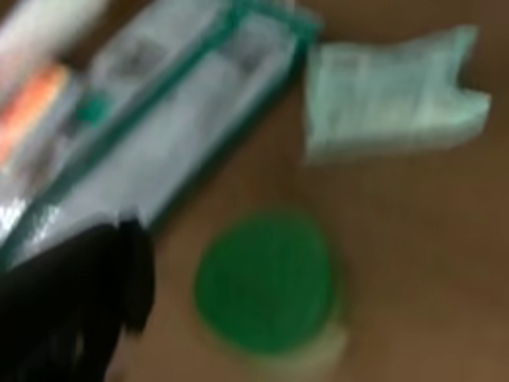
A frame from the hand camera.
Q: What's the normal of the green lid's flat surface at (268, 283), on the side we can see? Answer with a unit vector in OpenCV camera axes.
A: x=-0.28, y=-0.38, z=-0.88
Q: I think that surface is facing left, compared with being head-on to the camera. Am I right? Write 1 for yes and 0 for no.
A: 1
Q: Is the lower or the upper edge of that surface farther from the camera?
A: The upper edge.
